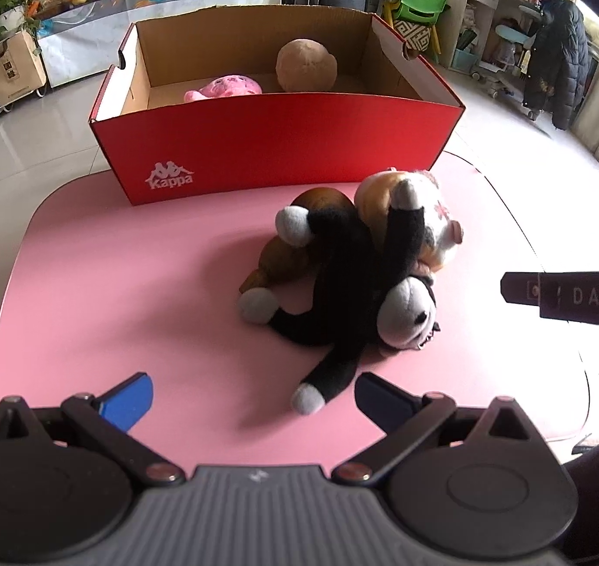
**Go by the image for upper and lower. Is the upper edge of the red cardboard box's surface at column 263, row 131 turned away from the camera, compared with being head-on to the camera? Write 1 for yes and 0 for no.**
0

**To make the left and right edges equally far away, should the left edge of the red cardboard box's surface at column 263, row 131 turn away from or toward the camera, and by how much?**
turn it away from the camera by 11 deg

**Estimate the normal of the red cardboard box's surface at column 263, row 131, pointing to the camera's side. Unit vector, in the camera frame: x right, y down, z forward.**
(0.17, 0.92, -0.35)

